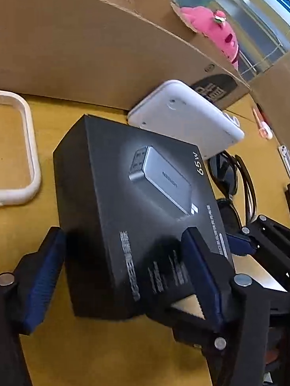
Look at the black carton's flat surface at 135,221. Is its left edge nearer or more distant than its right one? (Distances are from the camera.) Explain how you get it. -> Normal (right, down, forward): [0.60, -0.33, -0.73]
Result: nearer
